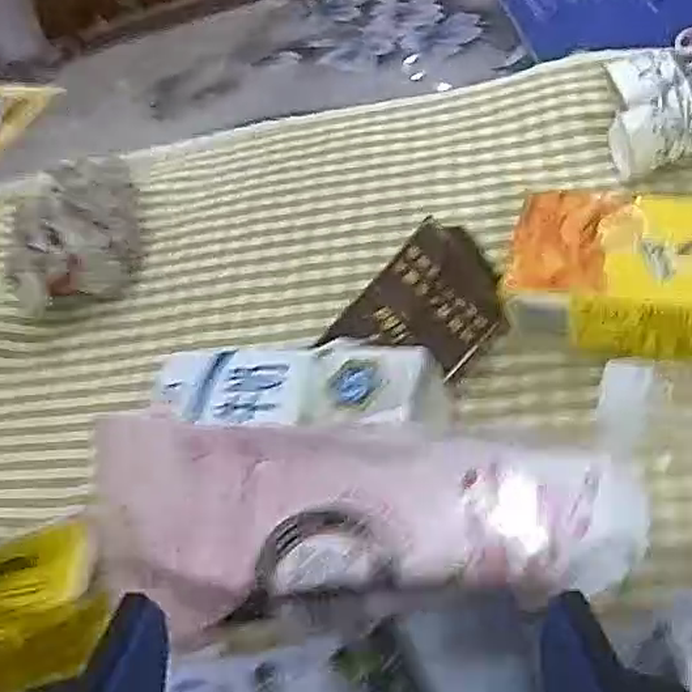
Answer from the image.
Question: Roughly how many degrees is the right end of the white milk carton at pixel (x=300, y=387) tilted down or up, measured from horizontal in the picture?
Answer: 1 degree up

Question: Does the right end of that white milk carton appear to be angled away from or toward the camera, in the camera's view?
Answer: toward the camera

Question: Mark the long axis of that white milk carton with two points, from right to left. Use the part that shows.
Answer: (x=446, y=383) and (x=153, y=390)

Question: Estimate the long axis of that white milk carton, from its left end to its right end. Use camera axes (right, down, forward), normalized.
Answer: [0.93, -0.04, -0.37]

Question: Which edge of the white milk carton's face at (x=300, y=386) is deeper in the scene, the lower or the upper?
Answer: the upper edge

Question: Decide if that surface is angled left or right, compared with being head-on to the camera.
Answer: left

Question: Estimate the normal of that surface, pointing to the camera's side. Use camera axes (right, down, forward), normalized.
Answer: [-0.34, -0.50, -0.80]

